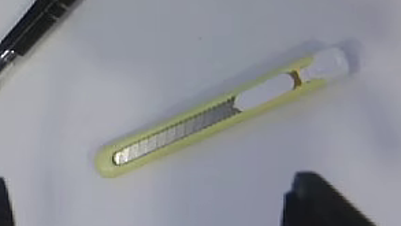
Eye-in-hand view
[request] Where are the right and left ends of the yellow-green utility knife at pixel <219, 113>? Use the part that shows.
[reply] <347, 58> and <96, 167>
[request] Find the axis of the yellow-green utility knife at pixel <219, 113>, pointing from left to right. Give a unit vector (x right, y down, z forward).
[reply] [0.89, -0.39, -0.24]
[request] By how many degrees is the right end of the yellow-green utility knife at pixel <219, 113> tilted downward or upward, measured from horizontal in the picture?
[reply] Up by 24°
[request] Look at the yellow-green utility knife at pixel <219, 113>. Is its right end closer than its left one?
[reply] Yes
